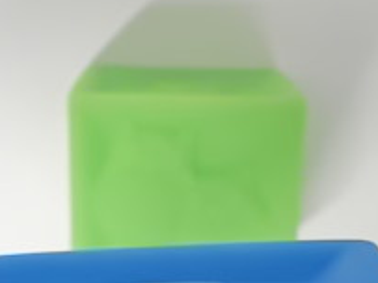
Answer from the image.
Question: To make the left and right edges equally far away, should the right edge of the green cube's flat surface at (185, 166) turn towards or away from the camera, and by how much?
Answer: Turn it towards the camera by 2 degrees

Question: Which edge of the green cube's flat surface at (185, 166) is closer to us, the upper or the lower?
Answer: Upper

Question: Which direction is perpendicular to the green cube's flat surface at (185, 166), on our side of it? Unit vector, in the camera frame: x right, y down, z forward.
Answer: (0.04, 0.21, -0.98)

